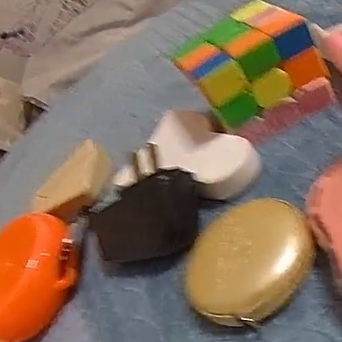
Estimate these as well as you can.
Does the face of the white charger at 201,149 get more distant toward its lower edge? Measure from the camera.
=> no
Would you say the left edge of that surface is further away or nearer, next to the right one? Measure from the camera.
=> further away
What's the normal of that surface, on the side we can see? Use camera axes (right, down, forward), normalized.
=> (-0.50, -0.65, -0.57)
